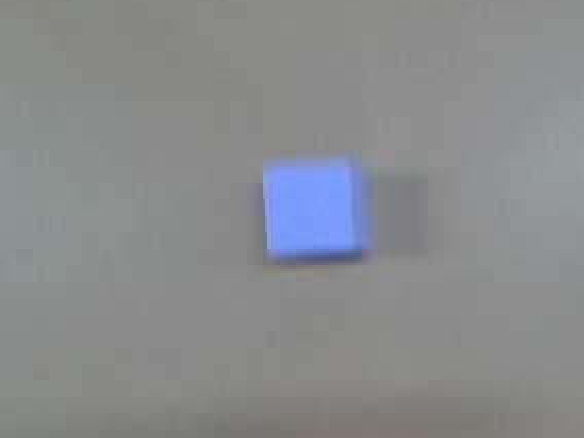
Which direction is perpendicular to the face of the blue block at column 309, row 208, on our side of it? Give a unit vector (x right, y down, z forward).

[-0.30, -0.04, -0.95]

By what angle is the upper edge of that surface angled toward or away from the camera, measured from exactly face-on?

away by 3°

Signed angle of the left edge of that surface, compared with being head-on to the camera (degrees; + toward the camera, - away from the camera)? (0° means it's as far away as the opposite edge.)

-16

